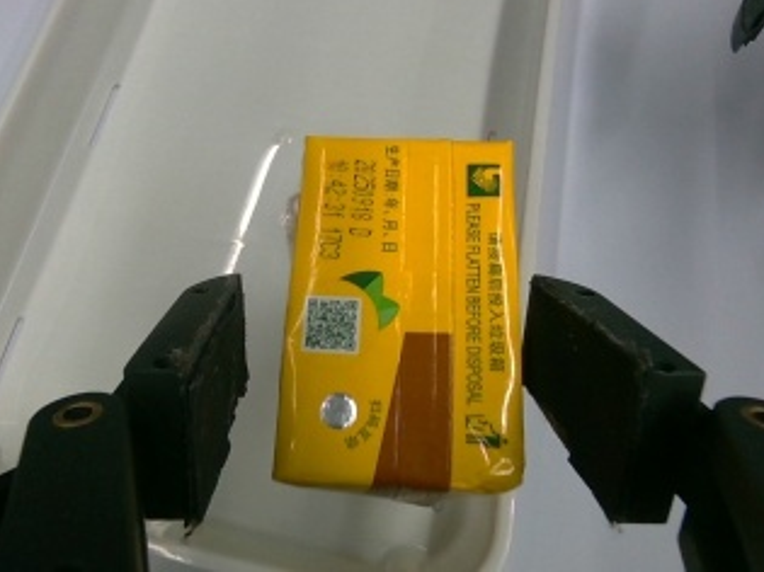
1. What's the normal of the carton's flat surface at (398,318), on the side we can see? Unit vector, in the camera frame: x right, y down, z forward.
(0.01, -0.29, -0.96)
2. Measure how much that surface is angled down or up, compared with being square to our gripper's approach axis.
up by 35 deg
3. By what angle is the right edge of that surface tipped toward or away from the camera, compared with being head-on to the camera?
away by 2 deg
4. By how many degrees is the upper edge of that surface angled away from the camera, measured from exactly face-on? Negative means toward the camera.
13
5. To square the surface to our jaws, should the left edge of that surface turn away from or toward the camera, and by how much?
turn it toward the camera by 4 deg
